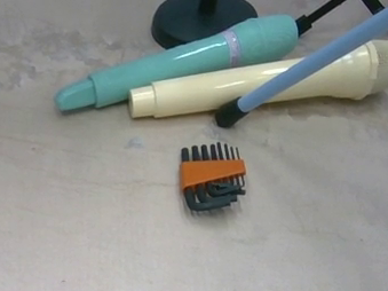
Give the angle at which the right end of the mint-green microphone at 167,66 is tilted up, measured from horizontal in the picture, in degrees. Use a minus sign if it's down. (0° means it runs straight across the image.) 17
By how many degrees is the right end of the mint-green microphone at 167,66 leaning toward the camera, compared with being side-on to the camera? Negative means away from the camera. -22
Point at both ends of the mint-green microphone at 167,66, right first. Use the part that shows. 297,27 and 56,101
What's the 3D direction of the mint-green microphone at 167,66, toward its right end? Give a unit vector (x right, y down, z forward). x=0.89, y=-0.25, z=0.37
